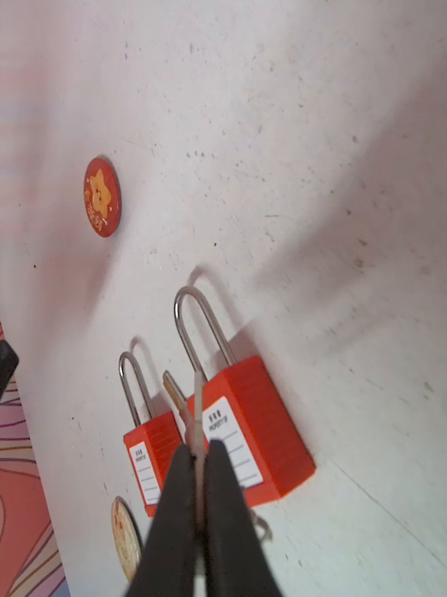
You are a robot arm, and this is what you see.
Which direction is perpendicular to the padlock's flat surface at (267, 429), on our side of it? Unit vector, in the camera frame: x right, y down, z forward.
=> (0.37, -0.45, -0.81)
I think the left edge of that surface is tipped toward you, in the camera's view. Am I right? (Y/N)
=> Y
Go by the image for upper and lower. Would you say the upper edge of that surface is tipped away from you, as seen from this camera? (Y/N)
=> Y
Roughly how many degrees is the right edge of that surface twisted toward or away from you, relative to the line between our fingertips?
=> Away by 18°
